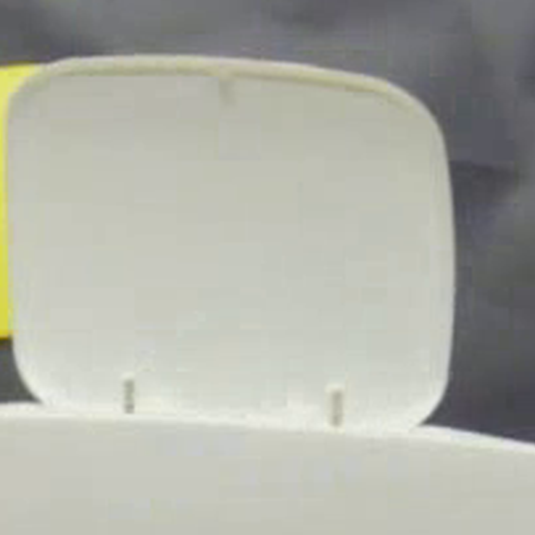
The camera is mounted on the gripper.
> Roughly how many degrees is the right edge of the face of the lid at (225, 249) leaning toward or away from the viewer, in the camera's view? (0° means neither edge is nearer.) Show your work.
Normal (right, down, forward): [0.08, -0.09, -0.99]
Result: 2 deg away
